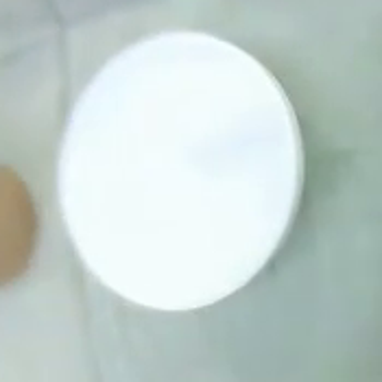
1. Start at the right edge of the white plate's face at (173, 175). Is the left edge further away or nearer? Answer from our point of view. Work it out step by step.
Normal (right, down, forward): x=-0.50, y=0.04, z=-0.87
Result: Further away.
